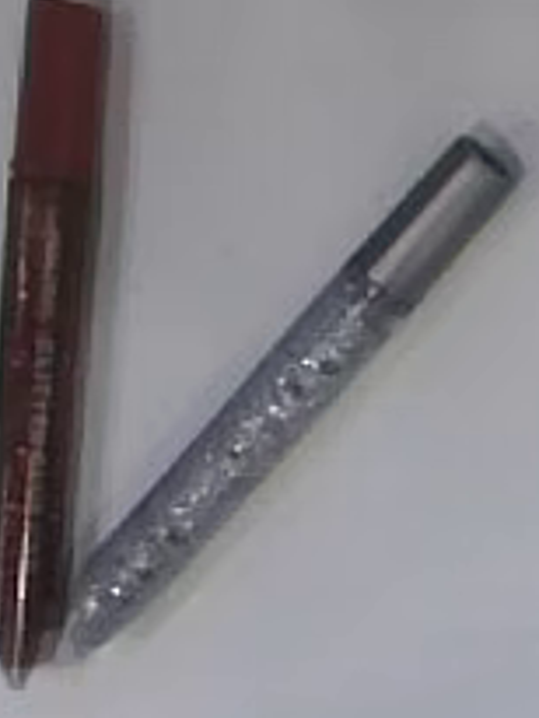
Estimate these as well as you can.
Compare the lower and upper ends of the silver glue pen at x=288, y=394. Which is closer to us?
upper
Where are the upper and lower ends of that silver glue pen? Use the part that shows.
x=501, y=148 and x=68, y=645
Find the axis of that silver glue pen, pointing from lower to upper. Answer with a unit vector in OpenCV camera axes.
x=0.61, y=-0.72, z=-0.34
